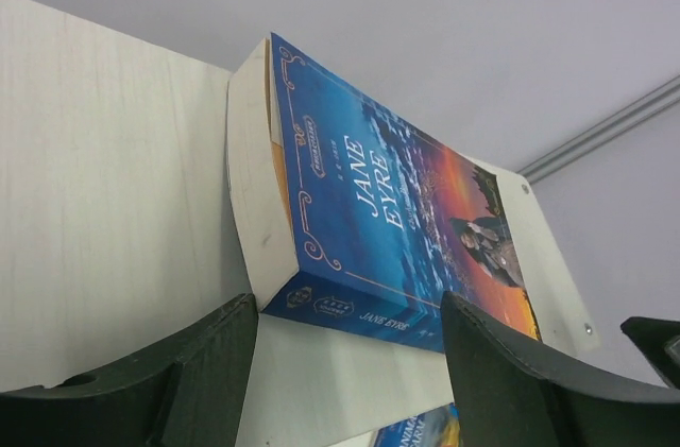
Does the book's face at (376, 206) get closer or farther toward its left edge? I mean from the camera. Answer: closer
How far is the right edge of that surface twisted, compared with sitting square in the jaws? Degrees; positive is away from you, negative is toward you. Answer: 43
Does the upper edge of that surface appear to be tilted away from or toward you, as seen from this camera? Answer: away from me
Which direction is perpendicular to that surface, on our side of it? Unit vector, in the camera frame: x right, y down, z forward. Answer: [0.66, -0.45, -0.61]
